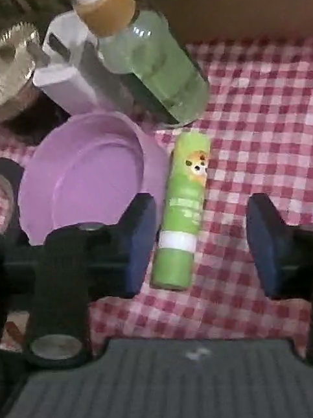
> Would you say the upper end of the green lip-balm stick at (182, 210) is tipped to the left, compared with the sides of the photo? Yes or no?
no
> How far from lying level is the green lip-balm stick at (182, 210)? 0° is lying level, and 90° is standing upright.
2°
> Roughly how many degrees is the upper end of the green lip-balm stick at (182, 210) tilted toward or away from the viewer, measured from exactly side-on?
away by 15°
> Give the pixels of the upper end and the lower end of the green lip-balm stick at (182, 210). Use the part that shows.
(194, 129) and (171, 290)
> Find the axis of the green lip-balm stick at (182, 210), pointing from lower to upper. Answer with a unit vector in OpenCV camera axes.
[0.16, -0.96, 0.24]
